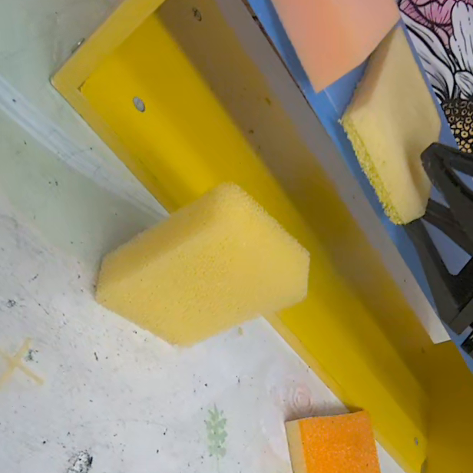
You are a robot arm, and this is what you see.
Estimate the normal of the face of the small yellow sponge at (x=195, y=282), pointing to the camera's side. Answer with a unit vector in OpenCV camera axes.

[-0.13, 0.76, -0.64]

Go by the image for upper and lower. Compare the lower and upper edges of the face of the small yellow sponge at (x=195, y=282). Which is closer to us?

upper

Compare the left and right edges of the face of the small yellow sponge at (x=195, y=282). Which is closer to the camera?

right

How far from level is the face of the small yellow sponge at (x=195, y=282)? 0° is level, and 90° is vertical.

89°

